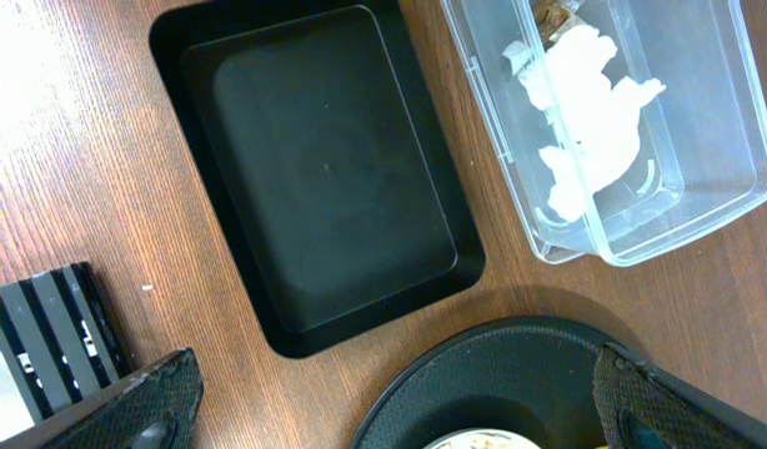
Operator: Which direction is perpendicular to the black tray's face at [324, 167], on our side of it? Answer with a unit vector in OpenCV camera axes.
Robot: x=0.20, y=0.02, z=-0.98
